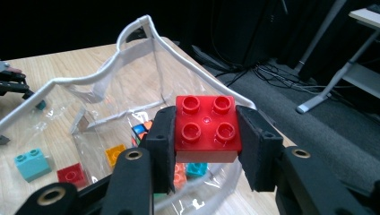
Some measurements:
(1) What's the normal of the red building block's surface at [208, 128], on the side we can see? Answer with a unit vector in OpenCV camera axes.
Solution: [-0.01, -0.59, -0.81]
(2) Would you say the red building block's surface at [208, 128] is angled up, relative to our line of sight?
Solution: yes
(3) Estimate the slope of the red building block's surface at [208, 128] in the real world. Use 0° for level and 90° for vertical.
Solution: 13 deg
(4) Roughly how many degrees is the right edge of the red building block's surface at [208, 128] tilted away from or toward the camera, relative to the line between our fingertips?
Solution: toward by 1 deg
